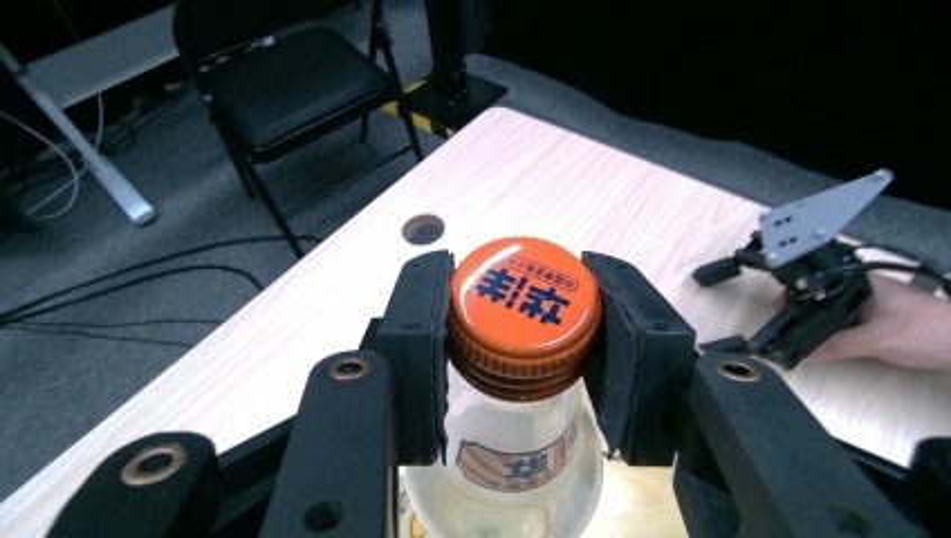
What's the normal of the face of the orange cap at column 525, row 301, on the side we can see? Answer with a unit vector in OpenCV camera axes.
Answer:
x=-0.01, y=-0.68, z=-0.74
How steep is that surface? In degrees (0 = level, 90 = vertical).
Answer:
6 degrees
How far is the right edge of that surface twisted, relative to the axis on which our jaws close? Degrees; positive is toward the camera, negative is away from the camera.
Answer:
1
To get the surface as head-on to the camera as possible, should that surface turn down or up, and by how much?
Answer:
turn it down by 39 degrees
